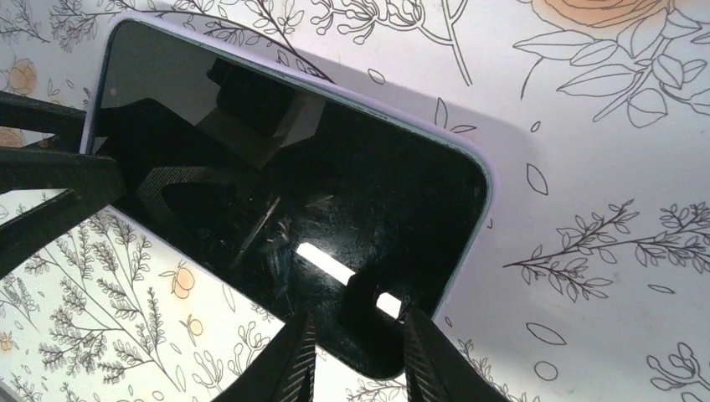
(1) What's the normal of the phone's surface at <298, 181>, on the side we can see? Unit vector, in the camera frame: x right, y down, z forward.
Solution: x=-0.33, y=0.12, z=-0.94
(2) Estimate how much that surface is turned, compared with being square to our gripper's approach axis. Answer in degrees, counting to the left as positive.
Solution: 18
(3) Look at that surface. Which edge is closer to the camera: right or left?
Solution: right
